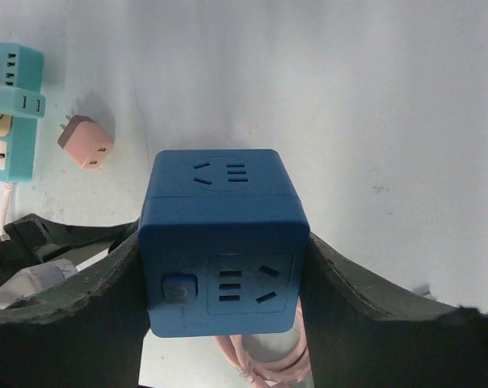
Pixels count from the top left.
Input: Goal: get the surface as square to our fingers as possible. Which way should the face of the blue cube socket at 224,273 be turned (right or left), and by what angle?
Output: Turn it left by 4 degrees
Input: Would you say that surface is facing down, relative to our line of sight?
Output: Yes
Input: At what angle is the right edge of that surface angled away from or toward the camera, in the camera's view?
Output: Away from the camera by 4 degrees
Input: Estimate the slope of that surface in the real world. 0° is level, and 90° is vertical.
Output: 35 degrees
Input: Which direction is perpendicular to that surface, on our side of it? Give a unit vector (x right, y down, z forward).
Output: x=0.10, y=0.49, z=-0.87
